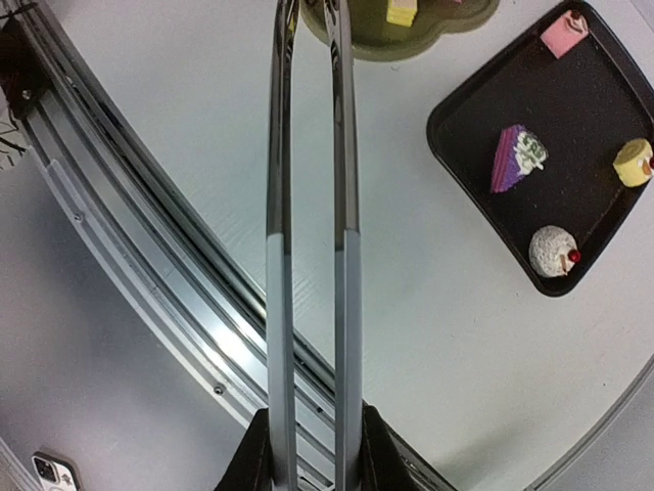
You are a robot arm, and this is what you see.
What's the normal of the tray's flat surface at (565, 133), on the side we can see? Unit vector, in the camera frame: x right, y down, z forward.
(0.00, 0.04, -1.00)

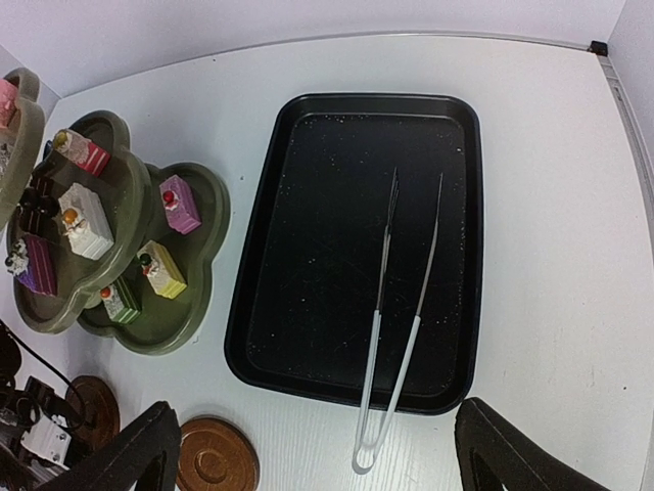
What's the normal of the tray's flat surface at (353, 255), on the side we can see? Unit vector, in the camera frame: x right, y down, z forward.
(-0.20, -0.31, -0.93)

